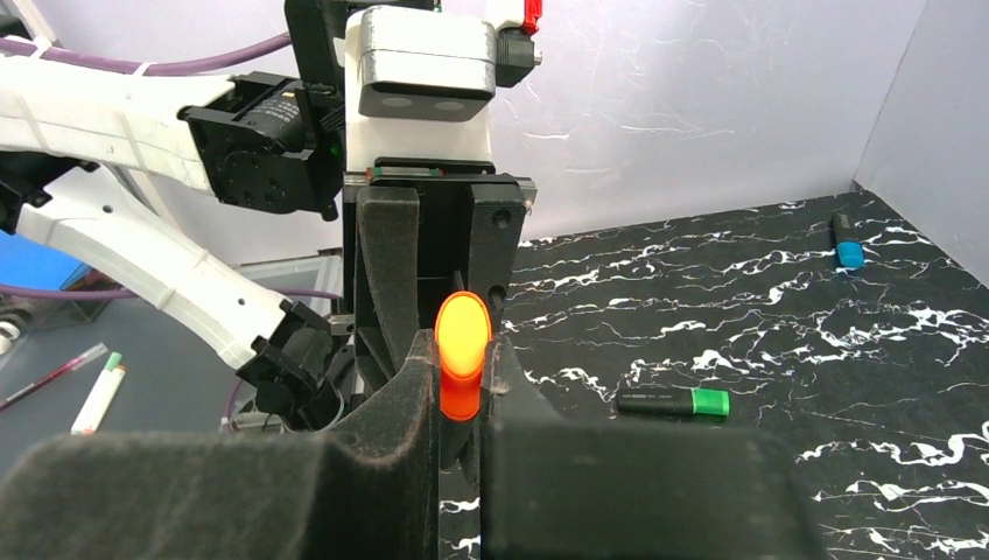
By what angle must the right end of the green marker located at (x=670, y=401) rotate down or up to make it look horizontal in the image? Turn it 2° up
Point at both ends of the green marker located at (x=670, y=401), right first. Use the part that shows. (x=729, y=403) and (x=616, y=400)
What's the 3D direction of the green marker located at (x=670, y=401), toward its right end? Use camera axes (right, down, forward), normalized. [0.93, -0.05, -0.36]
